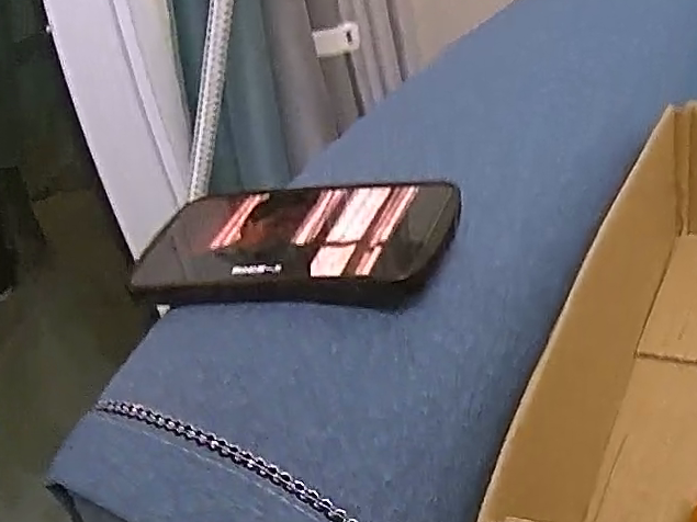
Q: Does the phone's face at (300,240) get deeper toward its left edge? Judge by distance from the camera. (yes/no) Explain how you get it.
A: Normal (right, down, forward): x=-0.24, y=-0.80, z=-0.55
Result: yes
